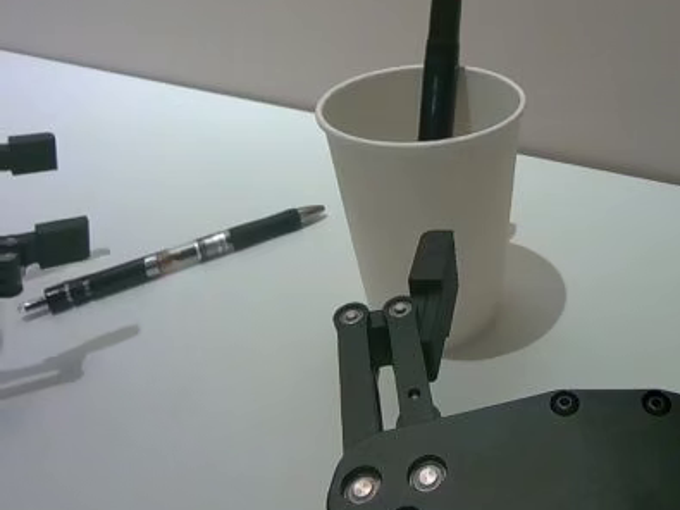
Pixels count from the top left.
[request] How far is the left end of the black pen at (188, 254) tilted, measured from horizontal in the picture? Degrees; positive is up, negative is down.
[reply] -18
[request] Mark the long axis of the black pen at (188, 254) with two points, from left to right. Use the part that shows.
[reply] (21, 310) and (325, 209)
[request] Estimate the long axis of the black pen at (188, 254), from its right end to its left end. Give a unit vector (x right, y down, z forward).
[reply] x=-0.91, y=0.33, z=-0.25
